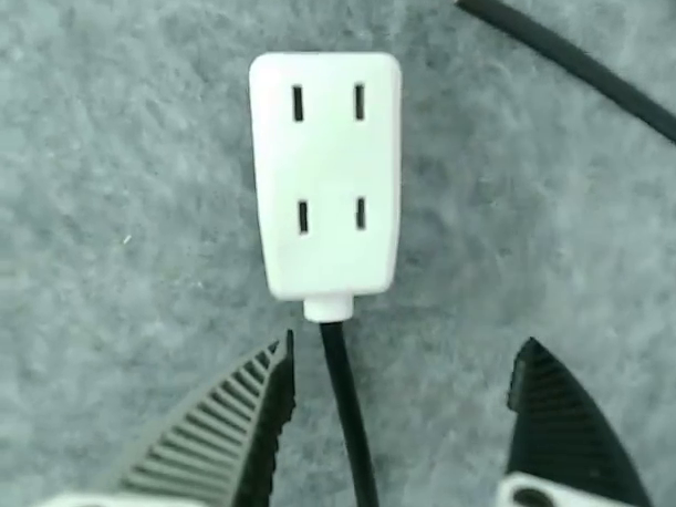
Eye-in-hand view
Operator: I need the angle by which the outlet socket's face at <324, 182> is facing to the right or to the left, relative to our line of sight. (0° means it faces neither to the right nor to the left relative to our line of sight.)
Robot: 5 degrees right
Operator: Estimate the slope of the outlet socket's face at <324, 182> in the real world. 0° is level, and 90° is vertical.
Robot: 1 degree
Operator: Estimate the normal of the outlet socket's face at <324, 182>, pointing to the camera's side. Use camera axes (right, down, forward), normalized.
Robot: (0.11, 0.18, -0.98)
